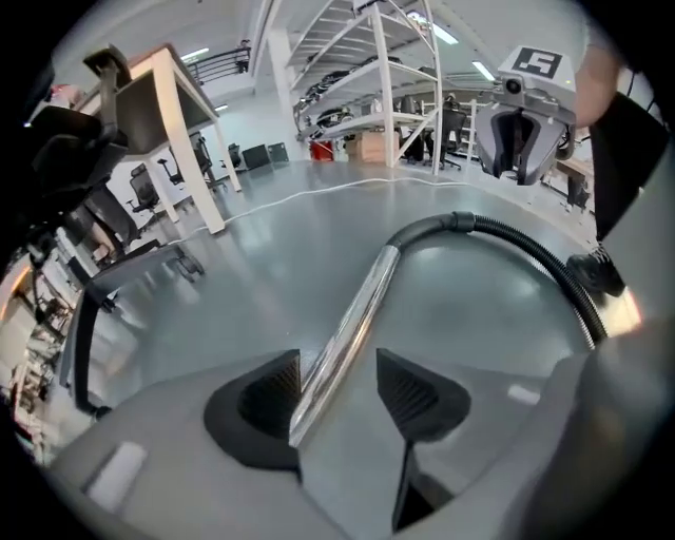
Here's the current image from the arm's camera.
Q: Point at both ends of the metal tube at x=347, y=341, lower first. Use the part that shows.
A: x=287, y=442 and x=393, y=246
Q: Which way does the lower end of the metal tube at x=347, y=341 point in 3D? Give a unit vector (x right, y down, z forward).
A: x=-0.48, y=0.66, z=-0.57
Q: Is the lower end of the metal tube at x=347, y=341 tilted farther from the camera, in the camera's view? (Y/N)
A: N
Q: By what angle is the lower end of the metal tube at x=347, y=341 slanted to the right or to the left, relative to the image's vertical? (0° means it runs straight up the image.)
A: left by 28 deg
